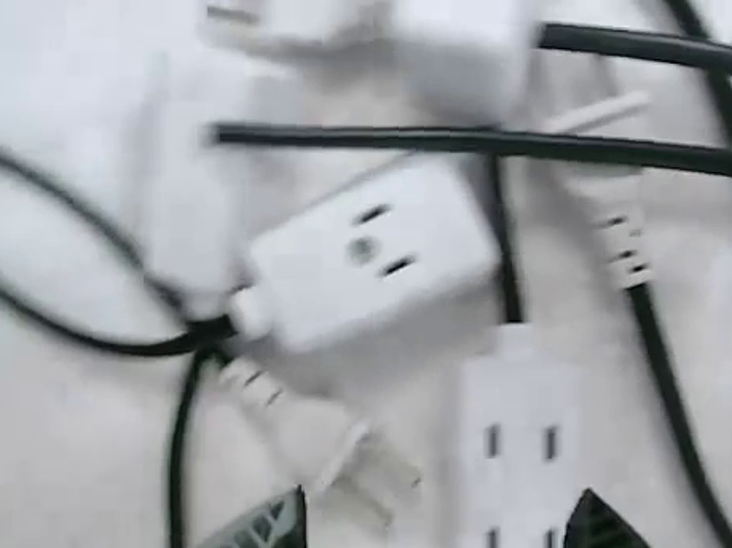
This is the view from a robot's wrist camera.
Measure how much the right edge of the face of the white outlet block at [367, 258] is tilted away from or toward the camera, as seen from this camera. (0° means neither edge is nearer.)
2° toward the camera
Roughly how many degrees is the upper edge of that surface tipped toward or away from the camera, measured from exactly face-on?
1° away from the camera
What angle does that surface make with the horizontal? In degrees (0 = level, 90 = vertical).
6°
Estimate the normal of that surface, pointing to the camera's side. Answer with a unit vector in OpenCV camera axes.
x=-0.04, y=-0.01, z=-1.00
